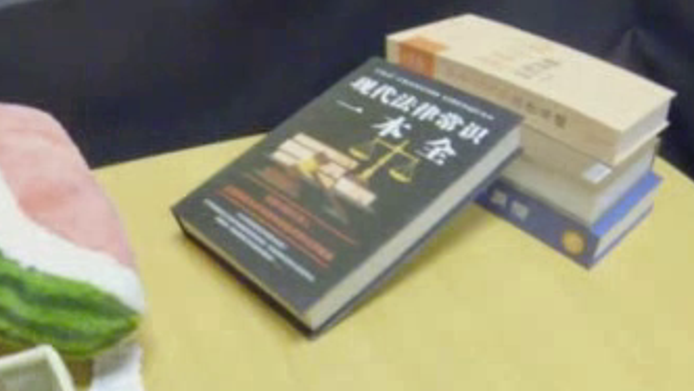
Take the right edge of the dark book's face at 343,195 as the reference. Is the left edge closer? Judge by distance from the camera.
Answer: No
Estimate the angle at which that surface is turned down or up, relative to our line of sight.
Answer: 40° up
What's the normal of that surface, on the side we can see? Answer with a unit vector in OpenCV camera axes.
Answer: x=-0.15, y=-0.64, z=-0.75
